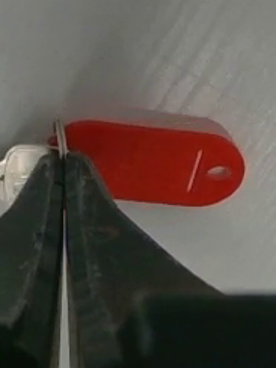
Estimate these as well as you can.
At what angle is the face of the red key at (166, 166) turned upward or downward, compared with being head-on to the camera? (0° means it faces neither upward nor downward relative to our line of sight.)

downward by 23 degrees

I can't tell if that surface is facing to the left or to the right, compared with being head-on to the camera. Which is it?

to the right

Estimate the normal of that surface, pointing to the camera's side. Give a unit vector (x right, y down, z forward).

[0.12, 0.40, -0.91]

